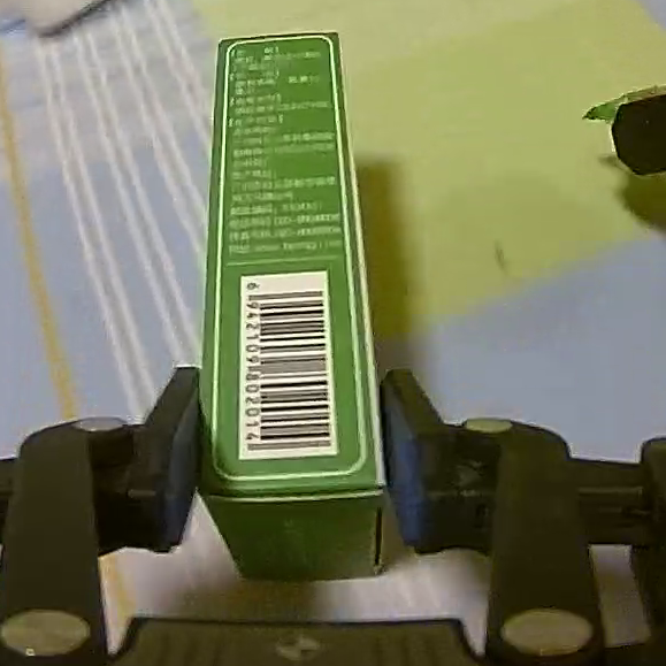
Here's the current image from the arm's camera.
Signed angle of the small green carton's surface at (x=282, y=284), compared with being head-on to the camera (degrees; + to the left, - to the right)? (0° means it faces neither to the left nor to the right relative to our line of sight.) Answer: 5
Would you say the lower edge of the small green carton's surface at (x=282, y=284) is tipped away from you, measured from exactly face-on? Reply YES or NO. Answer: NO
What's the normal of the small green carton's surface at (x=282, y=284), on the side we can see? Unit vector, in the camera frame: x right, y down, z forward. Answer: [-0.03, -0.52, -0.85]
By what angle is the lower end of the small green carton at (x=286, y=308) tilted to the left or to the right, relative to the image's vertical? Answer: 3° right
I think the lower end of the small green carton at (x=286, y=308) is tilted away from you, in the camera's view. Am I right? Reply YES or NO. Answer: NO
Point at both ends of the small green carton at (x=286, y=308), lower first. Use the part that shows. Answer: (x=299, y=580) and (x=273, y=35)
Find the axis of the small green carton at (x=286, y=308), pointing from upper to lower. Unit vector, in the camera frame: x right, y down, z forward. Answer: [0.07, 0.86, -0.51]
